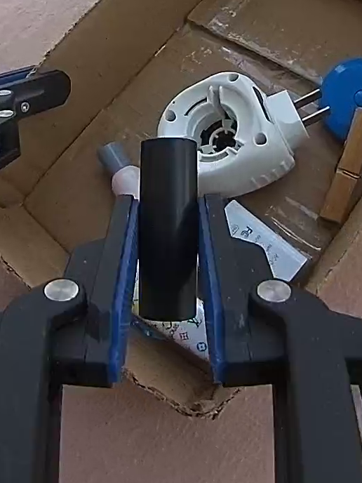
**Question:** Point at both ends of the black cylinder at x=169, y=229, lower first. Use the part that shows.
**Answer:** x=166, y=321 and x=172, y=137

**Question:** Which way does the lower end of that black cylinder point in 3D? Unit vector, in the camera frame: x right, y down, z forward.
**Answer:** [-0.03, 1.00, 0.03]

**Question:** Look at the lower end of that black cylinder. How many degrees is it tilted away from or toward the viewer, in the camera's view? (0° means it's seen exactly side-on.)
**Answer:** 0°

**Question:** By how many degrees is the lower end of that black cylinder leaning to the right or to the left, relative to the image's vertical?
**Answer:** left by 2°

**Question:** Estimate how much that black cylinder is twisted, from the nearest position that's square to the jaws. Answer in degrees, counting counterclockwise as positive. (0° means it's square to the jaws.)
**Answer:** -2

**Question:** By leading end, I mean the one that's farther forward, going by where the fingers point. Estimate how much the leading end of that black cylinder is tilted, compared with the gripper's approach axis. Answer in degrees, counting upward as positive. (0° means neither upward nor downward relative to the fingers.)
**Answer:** 58

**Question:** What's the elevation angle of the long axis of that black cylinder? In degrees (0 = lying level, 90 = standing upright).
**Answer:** 13°

